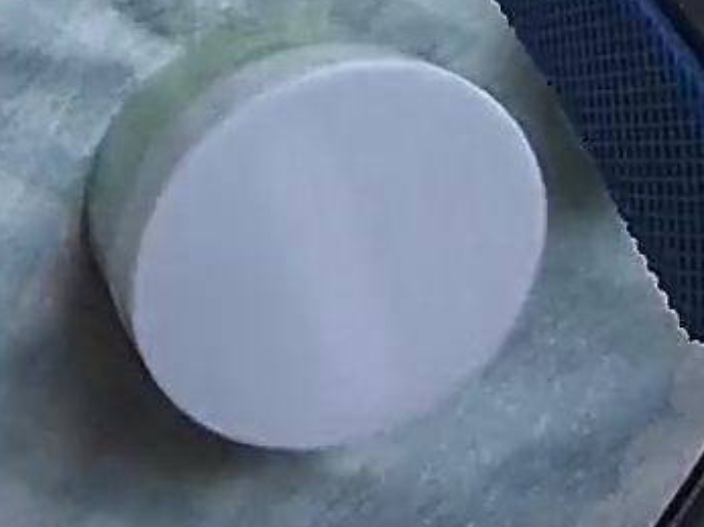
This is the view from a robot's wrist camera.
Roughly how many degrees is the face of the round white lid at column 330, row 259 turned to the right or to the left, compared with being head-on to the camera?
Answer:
21° right
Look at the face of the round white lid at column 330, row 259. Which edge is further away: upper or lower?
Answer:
lower
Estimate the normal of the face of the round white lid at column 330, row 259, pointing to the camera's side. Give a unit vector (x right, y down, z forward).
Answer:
[0.34, 0.36, -0.87]
